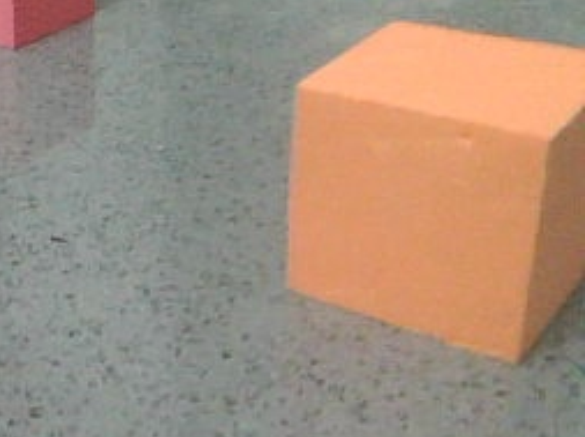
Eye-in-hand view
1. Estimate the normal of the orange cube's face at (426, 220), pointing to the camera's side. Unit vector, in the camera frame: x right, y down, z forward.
x=-0.46, y=0.40, z=-0.79
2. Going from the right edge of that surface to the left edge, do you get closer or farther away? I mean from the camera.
Farther away.
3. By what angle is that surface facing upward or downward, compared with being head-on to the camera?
26° downward.
